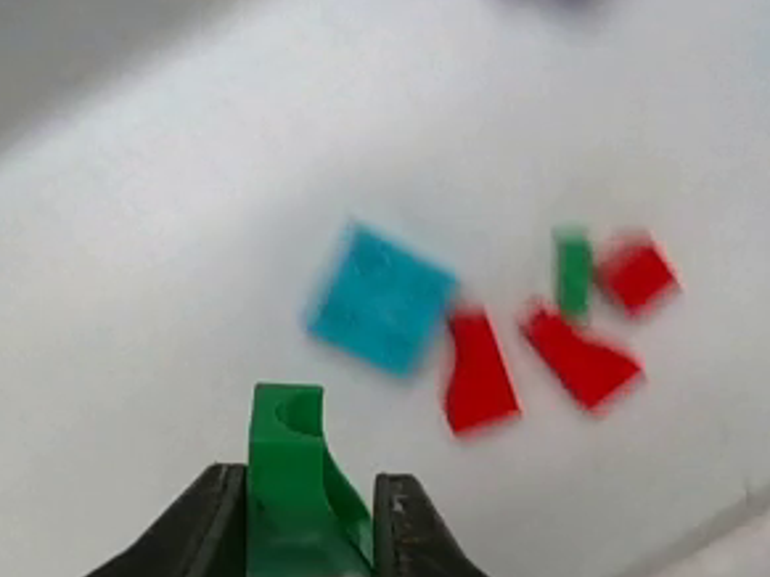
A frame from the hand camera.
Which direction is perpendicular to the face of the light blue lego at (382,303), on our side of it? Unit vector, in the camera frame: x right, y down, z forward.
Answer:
[0.08, 0.11, -0.99]
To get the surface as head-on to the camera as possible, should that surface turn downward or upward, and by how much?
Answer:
turn it up by 7°
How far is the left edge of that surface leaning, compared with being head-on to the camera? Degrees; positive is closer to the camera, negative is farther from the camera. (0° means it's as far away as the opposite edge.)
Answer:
4
